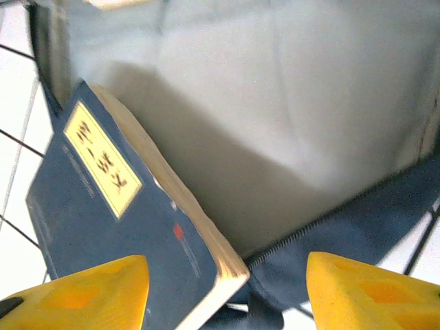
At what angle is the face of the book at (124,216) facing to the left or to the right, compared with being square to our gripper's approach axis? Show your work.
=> Normal (right, down, forward): x=-0.53, y=-0.04, z=-0.85
Fingers: x=0.00, y=-0.44, z=0.90
Result: Left by 35°.
